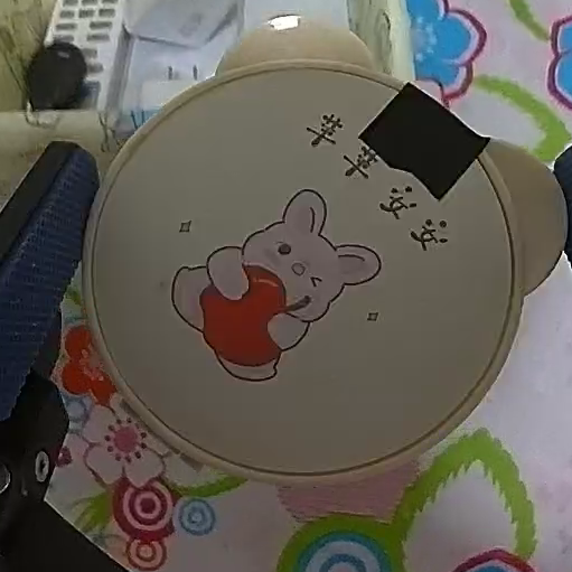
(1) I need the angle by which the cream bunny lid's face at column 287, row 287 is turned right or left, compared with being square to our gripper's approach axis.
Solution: 4 deg left
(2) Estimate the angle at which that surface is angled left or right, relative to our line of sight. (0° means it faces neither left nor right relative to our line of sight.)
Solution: 6 deg left
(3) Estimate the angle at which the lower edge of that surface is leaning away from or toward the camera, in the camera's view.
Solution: 2 deg away from the camera
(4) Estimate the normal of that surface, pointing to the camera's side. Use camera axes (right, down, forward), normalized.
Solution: x=-0.11, y=0.03, z=-0.99
